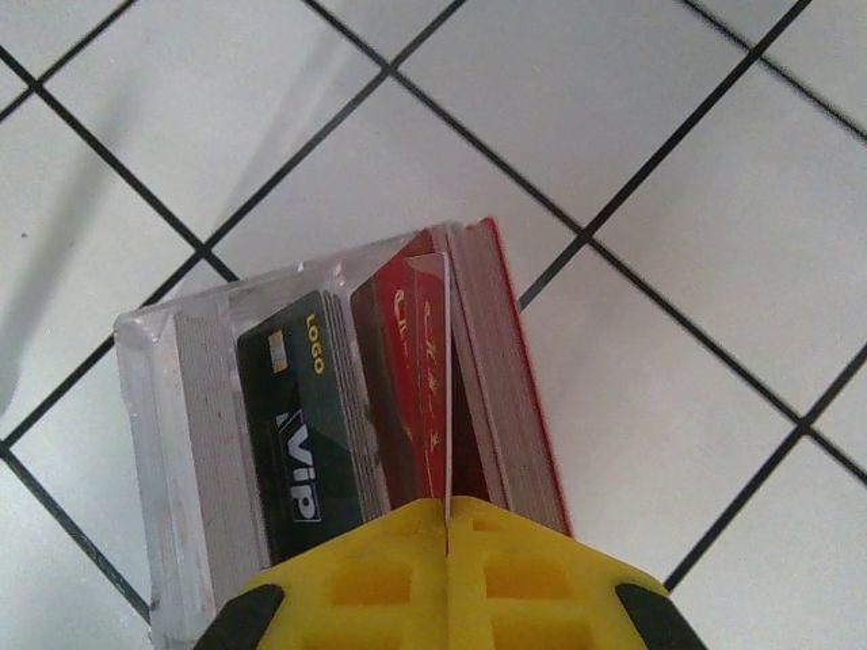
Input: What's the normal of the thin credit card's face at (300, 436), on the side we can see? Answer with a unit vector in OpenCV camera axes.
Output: (-0.57, -0.07, -0.82)
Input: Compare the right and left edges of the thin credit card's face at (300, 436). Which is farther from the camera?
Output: The left edge
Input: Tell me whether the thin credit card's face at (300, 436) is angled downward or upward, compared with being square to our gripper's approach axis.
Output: Upward
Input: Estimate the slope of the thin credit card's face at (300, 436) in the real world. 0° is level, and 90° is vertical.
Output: 33°
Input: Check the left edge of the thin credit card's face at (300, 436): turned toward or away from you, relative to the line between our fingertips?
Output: Away from me
